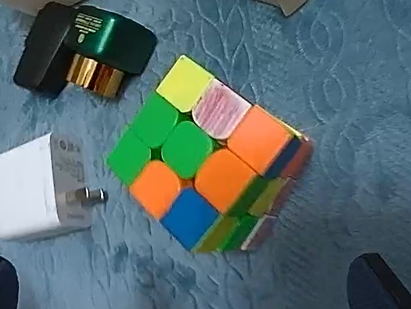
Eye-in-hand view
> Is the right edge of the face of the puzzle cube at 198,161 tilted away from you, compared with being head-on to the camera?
no
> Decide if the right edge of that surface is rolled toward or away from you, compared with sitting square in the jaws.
toward
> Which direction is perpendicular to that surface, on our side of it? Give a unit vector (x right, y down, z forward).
[-0.41, -0.12, -0.90]
